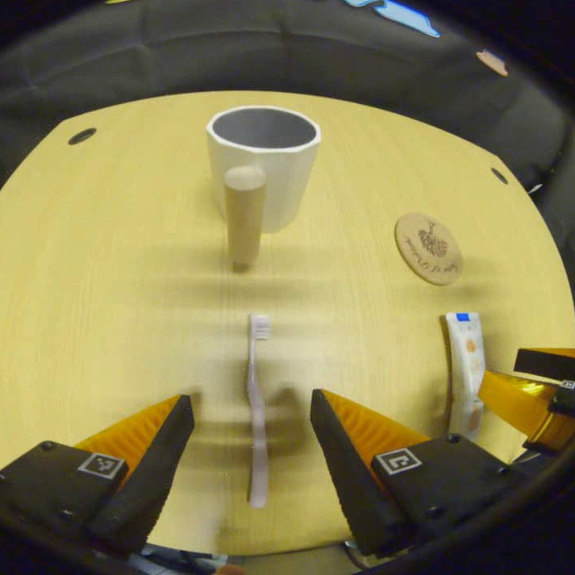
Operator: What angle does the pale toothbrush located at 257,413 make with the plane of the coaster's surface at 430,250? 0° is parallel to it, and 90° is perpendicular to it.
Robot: 2 deg
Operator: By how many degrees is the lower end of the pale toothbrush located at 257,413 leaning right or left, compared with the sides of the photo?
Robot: right by 3 deg
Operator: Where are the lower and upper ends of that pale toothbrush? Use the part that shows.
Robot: 261,508 and 251,314
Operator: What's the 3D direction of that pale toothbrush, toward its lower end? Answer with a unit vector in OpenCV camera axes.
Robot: [0.11, 0.93, -0.36]
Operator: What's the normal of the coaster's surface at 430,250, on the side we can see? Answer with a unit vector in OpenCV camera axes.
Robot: [0.17, -0.34, -0.92]
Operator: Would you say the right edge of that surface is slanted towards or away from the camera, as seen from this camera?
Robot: away
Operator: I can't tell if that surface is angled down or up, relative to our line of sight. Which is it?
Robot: up
